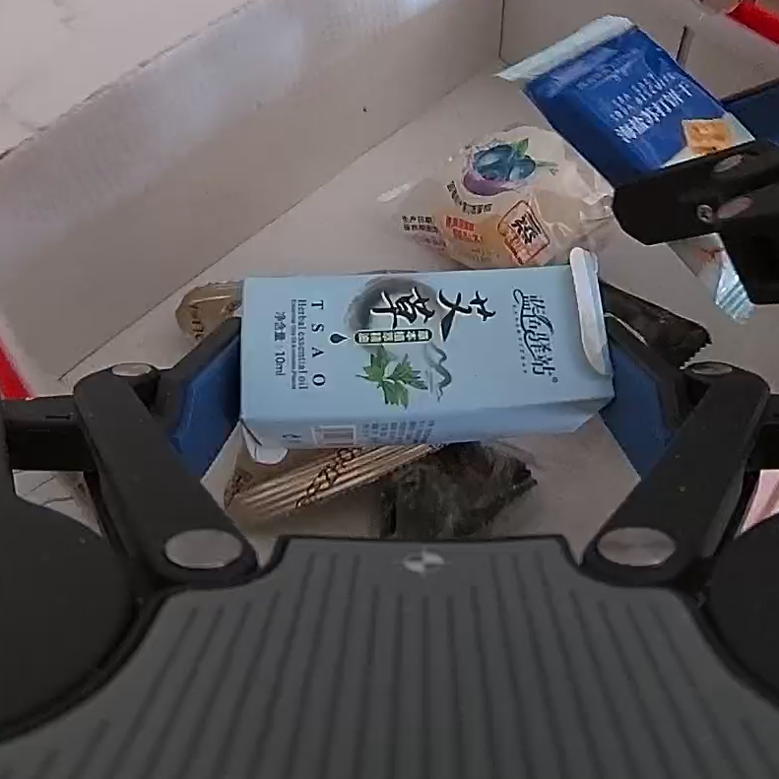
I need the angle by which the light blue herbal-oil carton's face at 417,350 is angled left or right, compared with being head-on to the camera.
right by 4 degrees
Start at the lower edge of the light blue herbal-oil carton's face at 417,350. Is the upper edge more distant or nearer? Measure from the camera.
more distant
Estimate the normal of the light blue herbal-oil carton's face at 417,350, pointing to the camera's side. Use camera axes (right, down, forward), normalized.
[0.03, -0.32, -0.95]
